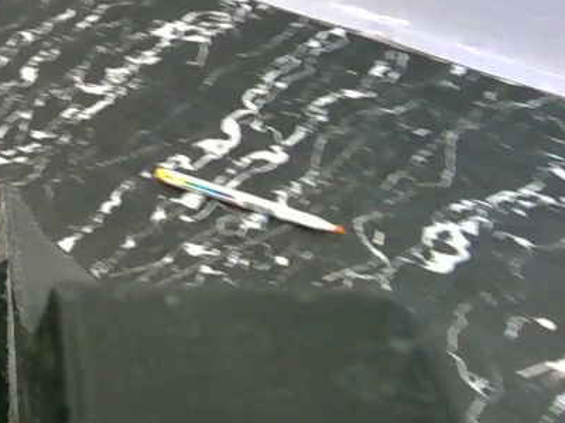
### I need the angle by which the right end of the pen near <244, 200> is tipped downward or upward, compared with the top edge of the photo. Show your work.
Ends: right <344, 231>; left <154, 173>
Result: downward by 17 degrees

